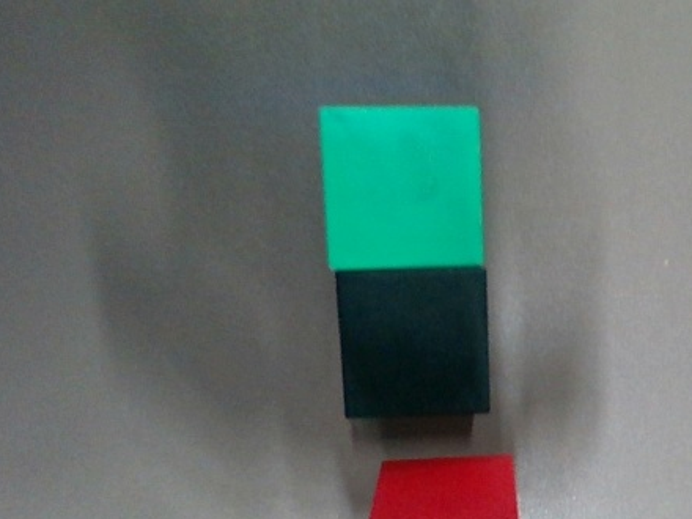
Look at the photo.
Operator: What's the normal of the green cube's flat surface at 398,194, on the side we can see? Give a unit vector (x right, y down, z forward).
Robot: (-0.13, -0.04, -0.99)
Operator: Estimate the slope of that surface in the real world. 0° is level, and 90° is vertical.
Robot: 3°
